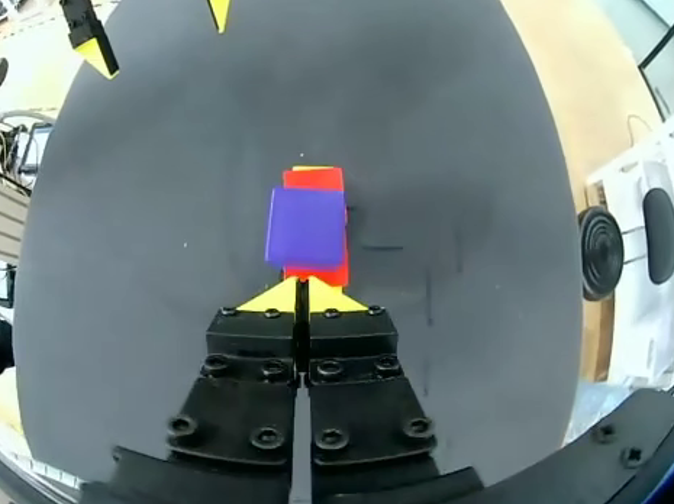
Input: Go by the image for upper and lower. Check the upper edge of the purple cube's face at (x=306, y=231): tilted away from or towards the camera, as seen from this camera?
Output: Away
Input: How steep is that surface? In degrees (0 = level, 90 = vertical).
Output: 17 deg
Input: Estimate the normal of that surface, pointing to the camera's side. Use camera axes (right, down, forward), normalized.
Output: x=0.10, y=-0.40, z=-0.91
